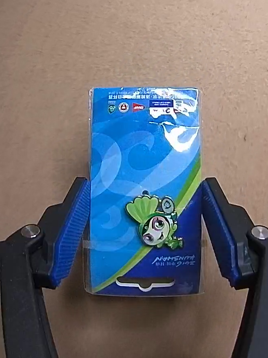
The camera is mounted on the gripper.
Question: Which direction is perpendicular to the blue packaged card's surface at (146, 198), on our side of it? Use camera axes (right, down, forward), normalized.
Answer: [-0.05, -0.05, -1.00]

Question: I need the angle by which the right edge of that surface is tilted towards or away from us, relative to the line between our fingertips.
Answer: Towards us by 1°.

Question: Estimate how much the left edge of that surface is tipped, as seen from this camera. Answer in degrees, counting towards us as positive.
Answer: 0

